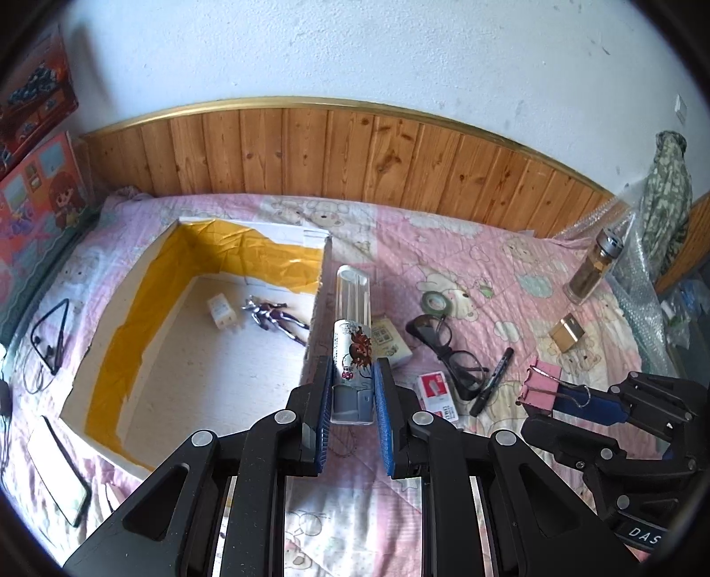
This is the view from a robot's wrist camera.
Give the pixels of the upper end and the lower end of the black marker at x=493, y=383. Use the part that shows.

x=512, y=348 and x=472, y=416

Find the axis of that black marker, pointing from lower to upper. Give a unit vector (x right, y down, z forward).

x=0.70, y=-0.47, z=0.54

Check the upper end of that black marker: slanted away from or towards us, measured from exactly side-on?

away

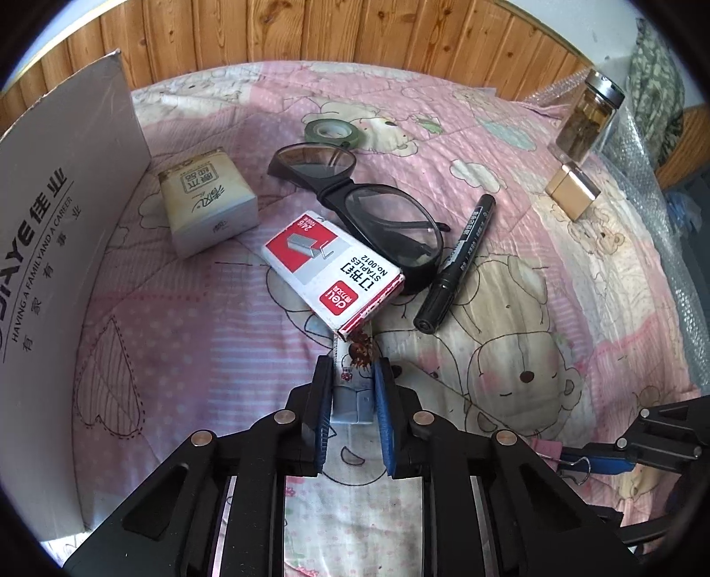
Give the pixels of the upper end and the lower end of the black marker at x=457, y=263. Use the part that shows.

x=490, y=195 and x=420, y=331

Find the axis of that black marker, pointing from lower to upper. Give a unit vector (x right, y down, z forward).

x=0.56, y=-0.69, z=0.46

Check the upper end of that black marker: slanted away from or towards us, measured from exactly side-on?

away

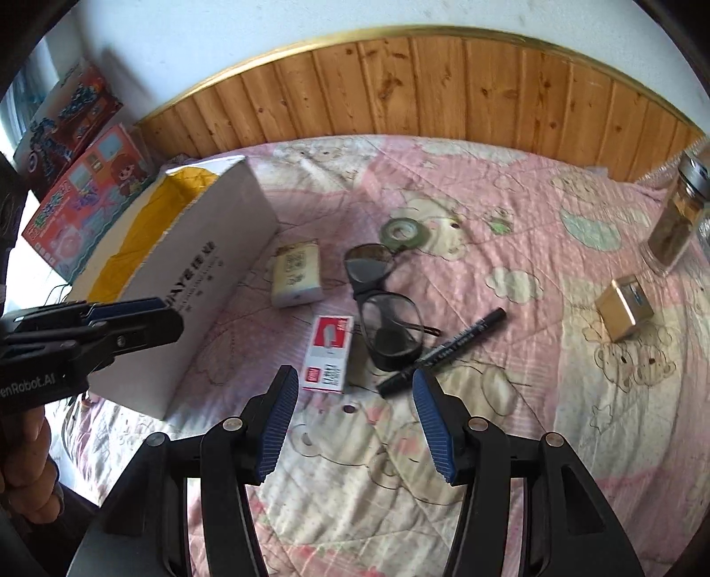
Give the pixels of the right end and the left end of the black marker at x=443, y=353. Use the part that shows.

x=505, y=312 and x=377, y=391

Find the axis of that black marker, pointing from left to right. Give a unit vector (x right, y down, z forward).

x=0.88, y=-0.45, z=0.13

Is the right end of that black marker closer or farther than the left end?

farther

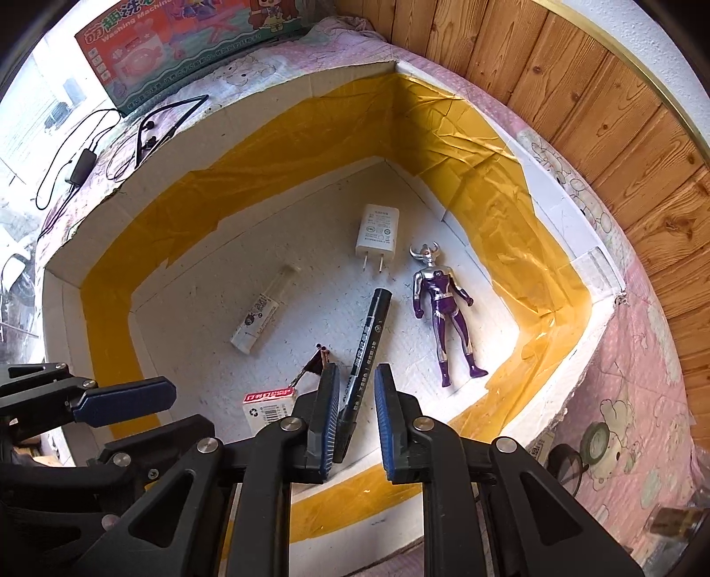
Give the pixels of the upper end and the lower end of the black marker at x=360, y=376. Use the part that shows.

x=384, y=288 and x=334, y=462

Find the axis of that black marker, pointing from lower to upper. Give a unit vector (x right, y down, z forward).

x=0.27, y=-0.91, z=0.31

